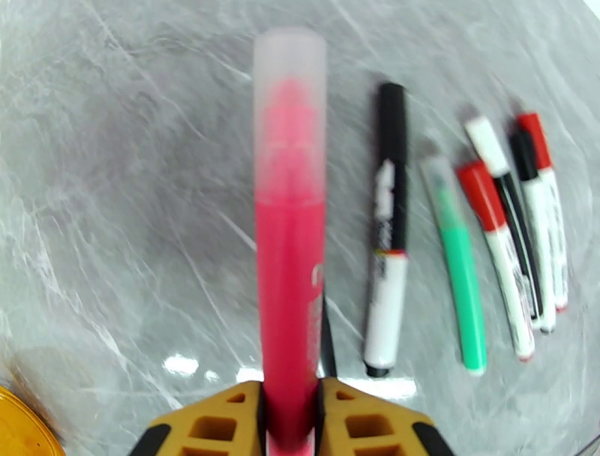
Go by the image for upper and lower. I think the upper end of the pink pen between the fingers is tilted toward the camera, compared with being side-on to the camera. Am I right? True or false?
True
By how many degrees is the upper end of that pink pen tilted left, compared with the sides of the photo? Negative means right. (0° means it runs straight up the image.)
0
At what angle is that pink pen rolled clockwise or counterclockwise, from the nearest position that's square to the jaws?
0 degrees
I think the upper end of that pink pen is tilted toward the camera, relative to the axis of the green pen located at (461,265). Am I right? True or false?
True
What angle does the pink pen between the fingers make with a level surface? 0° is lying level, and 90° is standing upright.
9 degrees
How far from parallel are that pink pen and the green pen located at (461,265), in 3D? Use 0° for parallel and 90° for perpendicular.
21 degrees
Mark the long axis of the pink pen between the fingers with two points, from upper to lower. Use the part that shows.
(290,28) and (291,454)
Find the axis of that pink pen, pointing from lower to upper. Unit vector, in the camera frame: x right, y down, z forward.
x=0.01, y=-0.97, z=-0.23
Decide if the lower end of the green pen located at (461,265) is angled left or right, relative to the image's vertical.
Right
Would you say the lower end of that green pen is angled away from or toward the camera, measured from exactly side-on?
Away
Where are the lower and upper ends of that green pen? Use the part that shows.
(474,376) and (432,154)
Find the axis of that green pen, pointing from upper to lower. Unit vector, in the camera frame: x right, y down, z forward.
x=0.32, y=0.94, z=0.09
